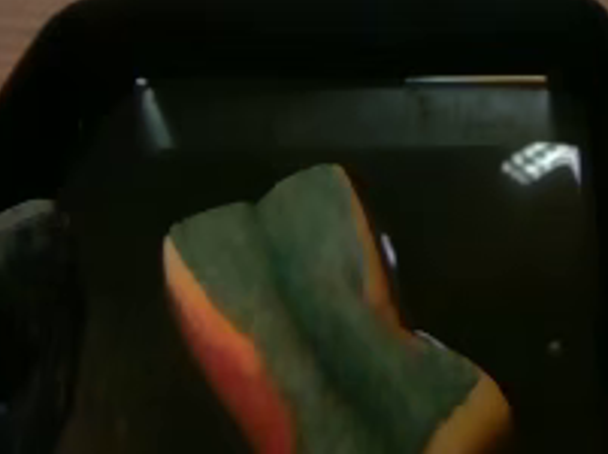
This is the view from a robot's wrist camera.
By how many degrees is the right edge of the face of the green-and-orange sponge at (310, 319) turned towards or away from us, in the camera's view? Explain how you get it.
Normal (right, down, forward): x=-0.13, y=-0.66, z=-0.74
Result: Towards by 9°
